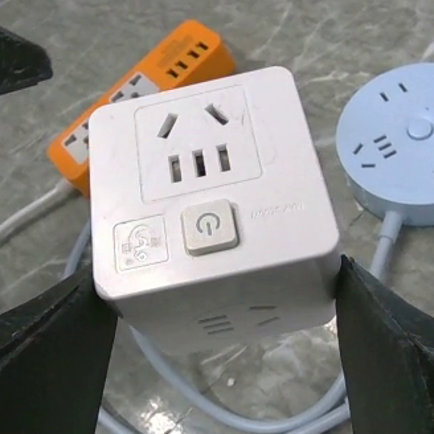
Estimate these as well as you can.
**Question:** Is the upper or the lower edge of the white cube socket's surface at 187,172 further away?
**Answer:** The upper edge.

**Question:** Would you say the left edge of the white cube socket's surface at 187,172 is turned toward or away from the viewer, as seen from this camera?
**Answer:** Away from the viewer.

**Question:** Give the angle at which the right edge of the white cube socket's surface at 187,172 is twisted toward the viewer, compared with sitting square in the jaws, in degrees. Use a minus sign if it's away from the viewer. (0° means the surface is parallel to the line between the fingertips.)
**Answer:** 7

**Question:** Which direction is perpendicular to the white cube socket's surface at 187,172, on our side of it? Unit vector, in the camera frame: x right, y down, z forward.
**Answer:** [-0.17, -0.45, -0.87]

